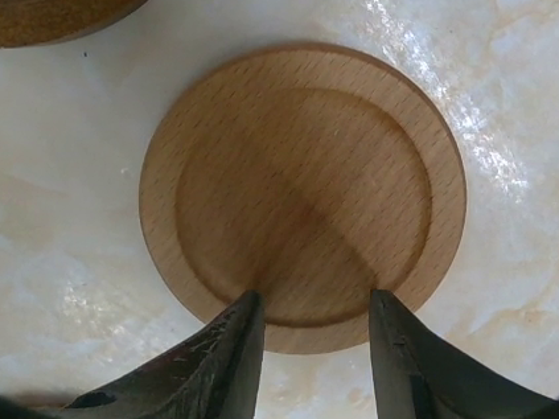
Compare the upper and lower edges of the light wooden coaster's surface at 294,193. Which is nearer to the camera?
Upper.
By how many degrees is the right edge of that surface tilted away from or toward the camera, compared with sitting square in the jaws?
Away by 2°.
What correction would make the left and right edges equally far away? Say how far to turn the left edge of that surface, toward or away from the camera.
Turn it toward the camera by 2°.
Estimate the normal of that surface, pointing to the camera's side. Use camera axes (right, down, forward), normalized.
(-0.05, 0.34, -0.94)
